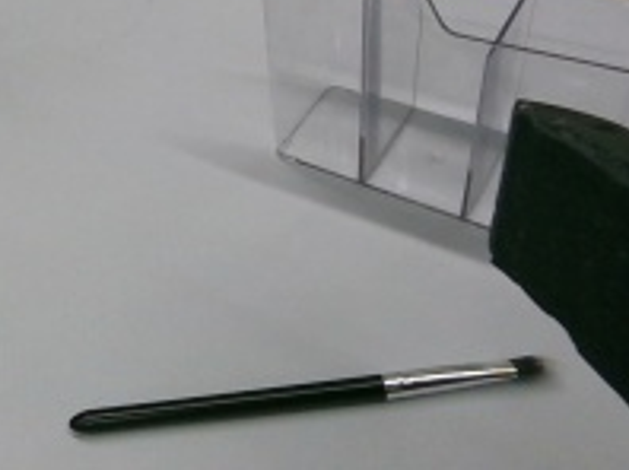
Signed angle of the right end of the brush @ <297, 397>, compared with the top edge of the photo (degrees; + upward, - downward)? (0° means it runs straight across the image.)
7
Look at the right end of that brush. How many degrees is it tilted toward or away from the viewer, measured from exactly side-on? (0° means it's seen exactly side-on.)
away from the viewer by 5 deg
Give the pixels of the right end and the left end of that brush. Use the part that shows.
<545, 368> and <71, 422>
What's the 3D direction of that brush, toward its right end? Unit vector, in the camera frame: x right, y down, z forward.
[0.98, -0.15, 0.14]
